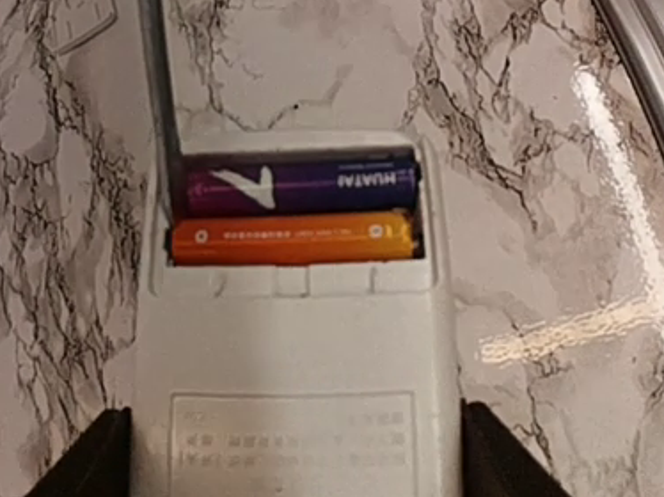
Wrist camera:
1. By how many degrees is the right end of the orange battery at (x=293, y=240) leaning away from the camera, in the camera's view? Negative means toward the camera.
-5
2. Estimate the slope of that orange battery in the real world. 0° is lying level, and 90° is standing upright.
13 degrees
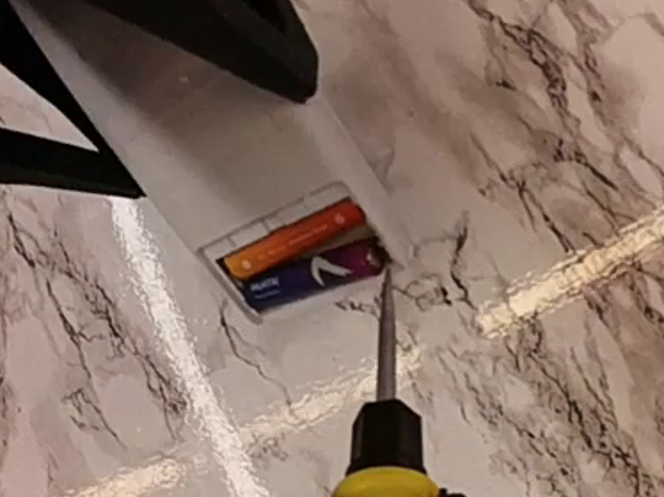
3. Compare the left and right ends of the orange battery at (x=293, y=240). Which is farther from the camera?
left
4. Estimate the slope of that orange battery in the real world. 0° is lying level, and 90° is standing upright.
19 degrees
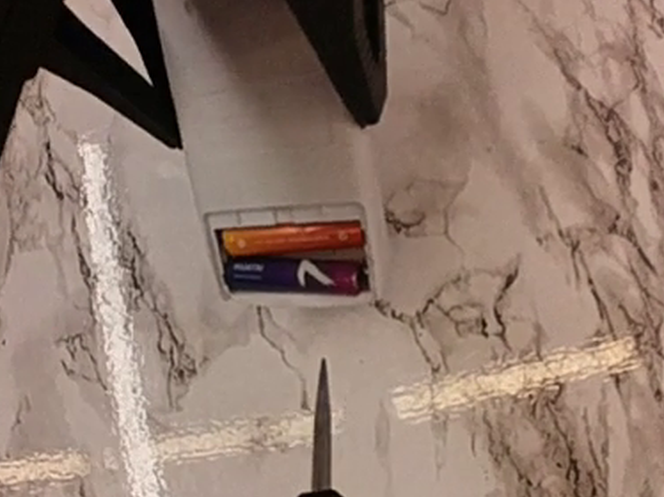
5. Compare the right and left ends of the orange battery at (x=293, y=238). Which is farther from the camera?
left
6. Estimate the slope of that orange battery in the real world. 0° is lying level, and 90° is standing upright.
14 degrees
